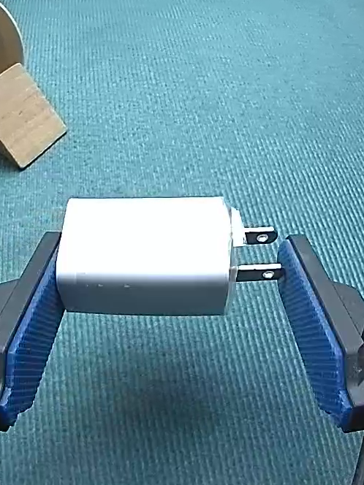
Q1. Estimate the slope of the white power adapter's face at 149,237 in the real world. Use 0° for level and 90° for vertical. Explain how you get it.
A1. Normal (right, down, forward): (0.02, -0.50, -0.86)
Up: (0.05, -0.47, -0.88)
Result: 3°.

